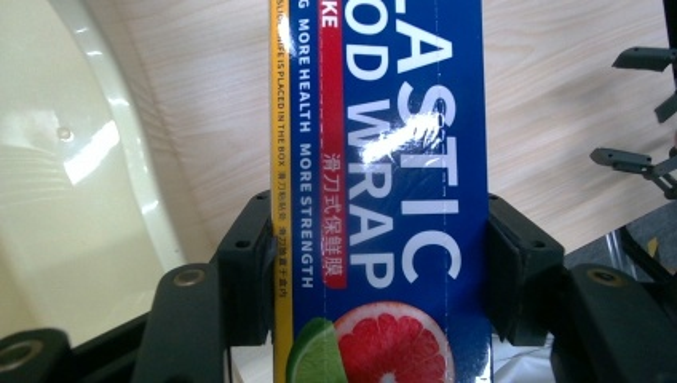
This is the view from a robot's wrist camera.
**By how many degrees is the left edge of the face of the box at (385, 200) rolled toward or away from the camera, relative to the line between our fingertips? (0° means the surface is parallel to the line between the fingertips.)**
toward by 5 degrees

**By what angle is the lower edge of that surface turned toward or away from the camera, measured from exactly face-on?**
toward by 3 degrees

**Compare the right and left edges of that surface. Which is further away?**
right

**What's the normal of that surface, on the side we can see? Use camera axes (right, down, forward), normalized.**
[0.08, -0.07, -0.99]

